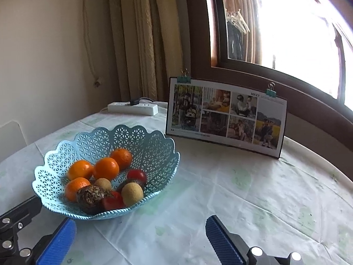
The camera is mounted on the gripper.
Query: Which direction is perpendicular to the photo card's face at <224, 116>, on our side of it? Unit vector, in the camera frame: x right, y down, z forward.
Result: (-0.22, 0.09, -0.97)
